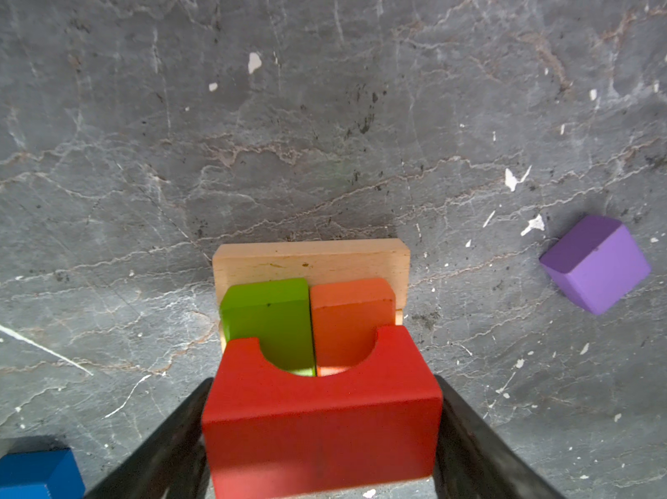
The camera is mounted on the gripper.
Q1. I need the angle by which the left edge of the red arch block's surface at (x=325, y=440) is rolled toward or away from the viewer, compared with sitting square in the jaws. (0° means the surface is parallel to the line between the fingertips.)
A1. Toward by 5 degrees

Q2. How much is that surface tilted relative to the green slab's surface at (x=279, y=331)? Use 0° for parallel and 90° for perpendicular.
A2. 2 degrees

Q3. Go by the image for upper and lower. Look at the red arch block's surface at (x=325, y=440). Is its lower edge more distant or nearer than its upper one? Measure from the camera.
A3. More distant

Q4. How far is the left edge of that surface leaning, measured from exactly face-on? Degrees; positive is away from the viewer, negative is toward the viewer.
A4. -9

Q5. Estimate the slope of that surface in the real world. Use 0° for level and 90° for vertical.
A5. 3 degrees

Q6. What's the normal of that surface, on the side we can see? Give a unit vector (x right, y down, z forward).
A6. [0.13, 0.30, -0.94]

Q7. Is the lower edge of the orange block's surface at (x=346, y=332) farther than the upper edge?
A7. Yes

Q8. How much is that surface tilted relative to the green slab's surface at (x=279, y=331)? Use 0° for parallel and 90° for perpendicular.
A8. 2 degrees

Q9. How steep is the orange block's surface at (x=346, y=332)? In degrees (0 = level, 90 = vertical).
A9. 3 degrees

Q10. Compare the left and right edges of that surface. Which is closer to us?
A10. Left

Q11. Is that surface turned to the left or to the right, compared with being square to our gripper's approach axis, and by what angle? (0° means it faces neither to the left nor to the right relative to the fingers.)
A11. Right by 4 degrees

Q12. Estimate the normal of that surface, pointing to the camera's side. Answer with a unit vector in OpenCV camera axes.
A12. [0.12, 0.30, -0.95]

